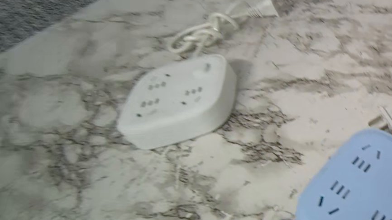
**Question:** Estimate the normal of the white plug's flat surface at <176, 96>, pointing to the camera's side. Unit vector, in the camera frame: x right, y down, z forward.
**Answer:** [-0.49, -0.65, -0.58]

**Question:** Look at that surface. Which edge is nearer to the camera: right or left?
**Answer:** the right edge

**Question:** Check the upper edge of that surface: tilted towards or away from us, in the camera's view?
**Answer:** away from us

